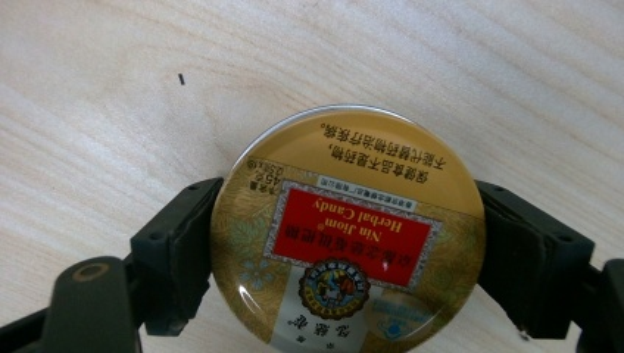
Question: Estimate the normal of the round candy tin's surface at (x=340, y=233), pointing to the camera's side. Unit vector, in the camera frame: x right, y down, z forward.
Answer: (0.01, 0.23, -0.97)

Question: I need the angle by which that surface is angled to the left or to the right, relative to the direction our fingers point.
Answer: 0°.

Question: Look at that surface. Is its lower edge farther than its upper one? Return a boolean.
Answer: True

